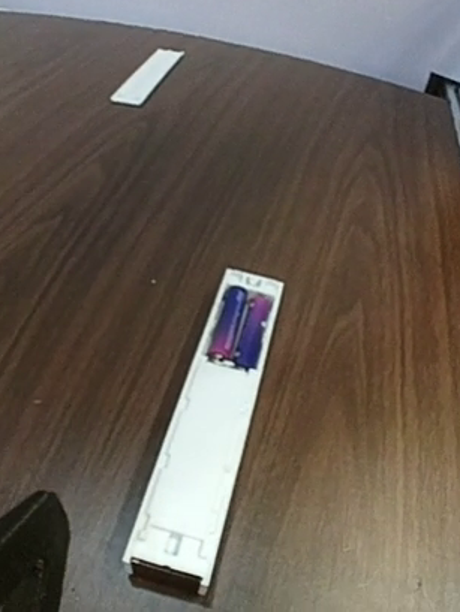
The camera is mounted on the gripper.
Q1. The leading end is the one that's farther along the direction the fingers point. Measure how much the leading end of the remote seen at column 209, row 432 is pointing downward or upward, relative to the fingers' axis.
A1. up by 16°

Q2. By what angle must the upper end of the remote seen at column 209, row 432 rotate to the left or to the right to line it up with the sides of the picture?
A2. turn it left by 16°

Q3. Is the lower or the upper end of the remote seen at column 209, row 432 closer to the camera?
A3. lower

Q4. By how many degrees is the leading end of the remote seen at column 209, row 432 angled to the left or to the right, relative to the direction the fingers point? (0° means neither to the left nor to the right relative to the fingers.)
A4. right by 10°

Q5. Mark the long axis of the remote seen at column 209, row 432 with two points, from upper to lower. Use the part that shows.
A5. column 255, row 273 and column 163, row 593

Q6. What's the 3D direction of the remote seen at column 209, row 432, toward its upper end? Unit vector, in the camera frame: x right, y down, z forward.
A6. (0.22, -0.69, 0.69)

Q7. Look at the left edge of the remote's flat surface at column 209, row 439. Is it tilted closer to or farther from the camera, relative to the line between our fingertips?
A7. closer

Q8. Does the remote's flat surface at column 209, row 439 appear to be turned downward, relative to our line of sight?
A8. no

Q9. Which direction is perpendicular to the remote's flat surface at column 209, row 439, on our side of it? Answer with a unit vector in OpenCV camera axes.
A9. (0.12, -0.68, -0.72)

